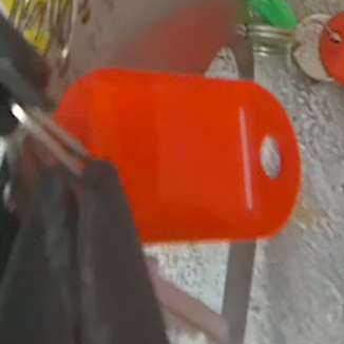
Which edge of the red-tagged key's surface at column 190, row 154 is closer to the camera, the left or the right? The left edge
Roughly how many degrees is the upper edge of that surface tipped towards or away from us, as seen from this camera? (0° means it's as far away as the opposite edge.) Away from us by 5 degrees
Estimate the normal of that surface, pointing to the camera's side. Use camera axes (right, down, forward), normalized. x=0.64, y=-0.05, z=-0.76
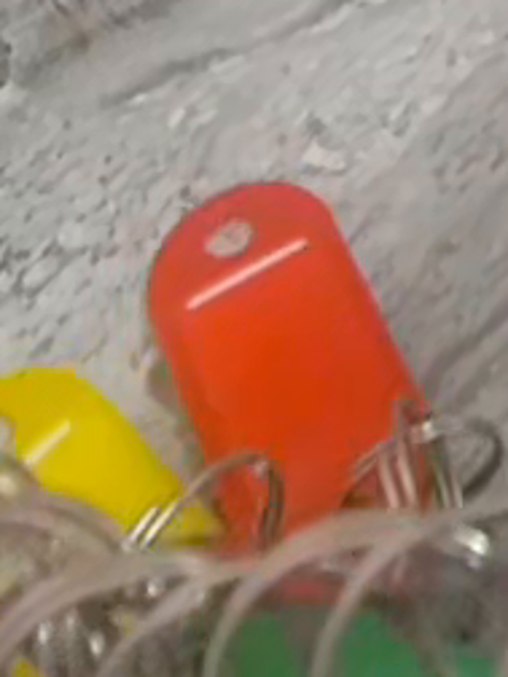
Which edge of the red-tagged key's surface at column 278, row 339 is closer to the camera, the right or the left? The right edge
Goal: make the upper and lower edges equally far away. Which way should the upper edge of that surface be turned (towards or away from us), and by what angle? Turn it towards us by 32 degrees
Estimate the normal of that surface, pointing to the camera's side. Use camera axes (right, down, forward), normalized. x=-0.14, y=-0.53, z=-0.84
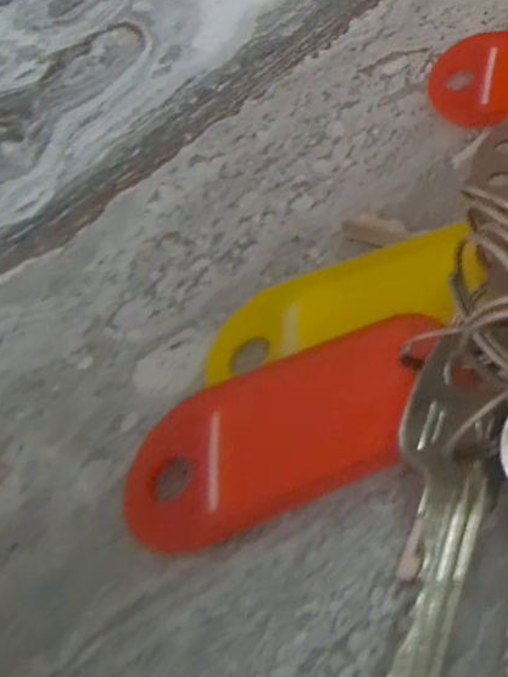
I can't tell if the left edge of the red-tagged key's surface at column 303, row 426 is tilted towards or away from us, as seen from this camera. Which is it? Away from us
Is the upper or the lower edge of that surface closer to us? The lower edge
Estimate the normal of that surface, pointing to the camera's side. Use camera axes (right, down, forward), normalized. x=-0.34, y=-0.30, z=-0.89
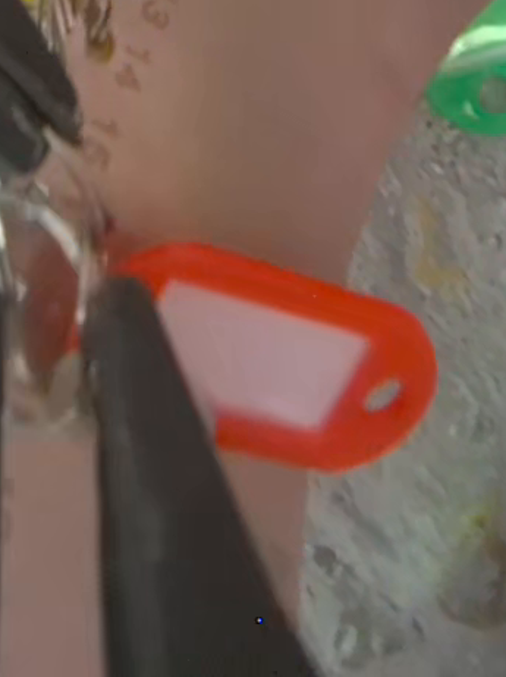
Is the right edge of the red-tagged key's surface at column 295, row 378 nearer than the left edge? No
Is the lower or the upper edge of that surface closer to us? The upper edge
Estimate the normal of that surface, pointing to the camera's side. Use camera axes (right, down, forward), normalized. x=0.40, y=0.61, z=-0.69
